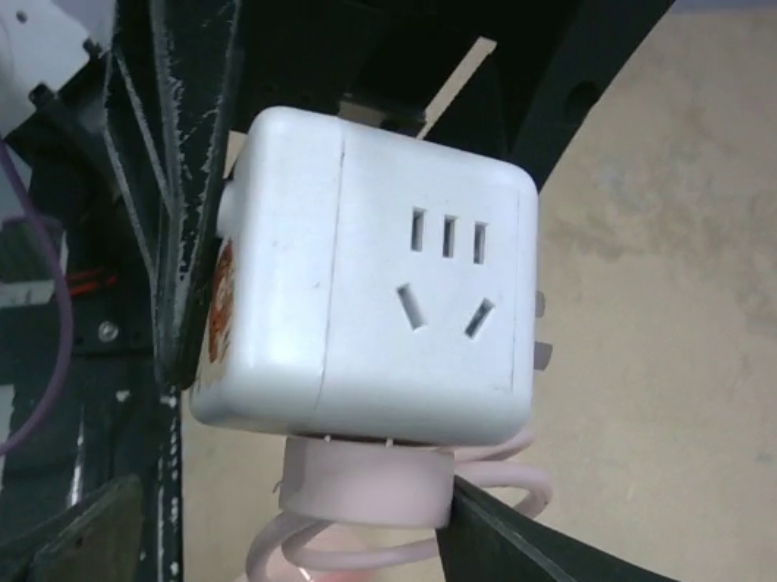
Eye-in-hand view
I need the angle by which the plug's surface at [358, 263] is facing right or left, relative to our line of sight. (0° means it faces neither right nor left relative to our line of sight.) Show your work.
Normal (right, down, forward): [0.43, -0.24, -0.87]
Result: 24° right
